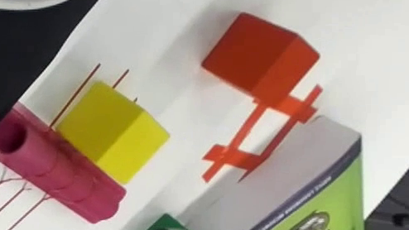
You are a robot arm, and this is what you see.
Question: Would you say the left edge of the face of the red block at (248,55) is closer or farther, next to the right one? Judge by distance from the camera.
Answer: farther

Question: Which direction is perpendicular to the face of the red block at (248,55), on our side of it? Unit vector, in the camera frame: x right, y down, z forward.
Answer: (-0.38, -0.22, -0.90)

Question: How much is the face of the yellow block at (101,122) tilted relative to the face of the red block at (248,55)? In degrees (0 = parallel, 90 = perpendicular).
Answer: 10°

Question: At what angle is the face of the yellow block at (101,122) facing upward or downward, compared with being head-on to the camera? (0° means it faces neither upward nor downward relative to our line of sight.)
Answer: up by 25°

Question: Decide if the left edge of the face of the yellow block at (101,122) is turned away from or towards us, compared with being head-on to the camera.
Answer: away

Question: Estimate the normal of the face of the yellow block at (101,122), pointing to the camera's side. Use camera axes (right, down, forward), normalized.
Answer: (-0.30, -0.39, -0.87)

